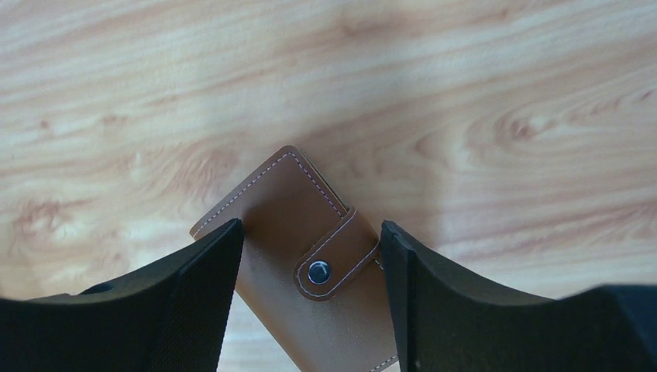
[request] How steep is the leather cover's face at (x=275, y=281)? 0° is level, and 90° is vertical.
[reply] 5°
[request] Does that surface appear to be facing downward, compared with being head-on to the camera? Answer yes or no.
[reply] Yes
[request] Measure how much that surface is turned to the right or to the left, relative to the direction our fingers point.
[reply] To the left by 7°
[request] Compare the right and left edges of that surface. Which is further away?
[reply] The left edge
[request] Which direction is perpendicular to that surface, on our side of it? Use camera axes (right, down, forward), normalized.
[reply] x=-0.07, y=0.09, z=-0.99
